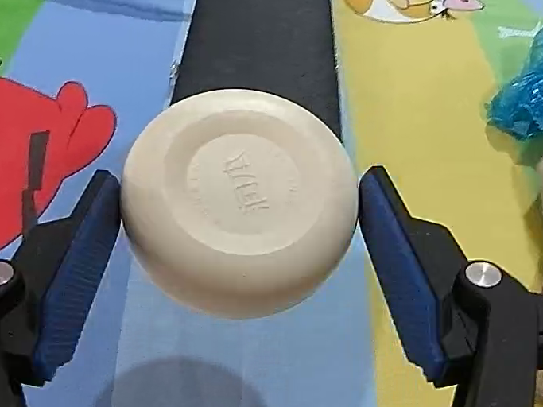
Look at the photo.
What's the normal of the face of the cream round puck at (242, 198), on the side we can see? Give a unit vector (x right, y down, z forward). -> (0.16, -0.41, -0.90)
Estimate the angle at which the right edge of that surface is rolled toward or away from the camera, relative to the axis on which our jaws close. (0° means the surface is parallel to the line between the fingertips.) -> away from the camera by 5 degrees
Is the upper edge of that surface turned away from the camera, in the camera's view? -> yes
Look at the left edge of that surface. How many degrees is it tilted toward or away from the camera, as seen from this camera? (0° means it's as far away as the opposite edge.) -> toward the camera by 7 degrees
